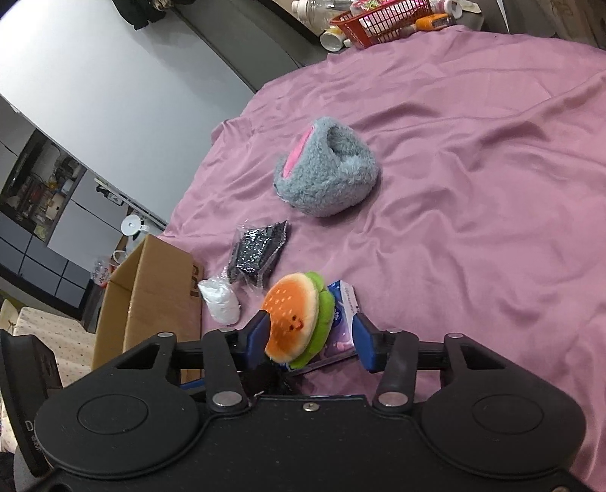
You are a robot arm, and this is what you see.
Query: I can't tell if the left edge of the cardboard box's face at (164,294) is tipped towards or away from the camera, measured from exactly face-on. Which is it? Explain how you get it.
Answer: Normal (right, down, forward): x=0.75, y=-0.52, z=-0.42
Result: towards the camera
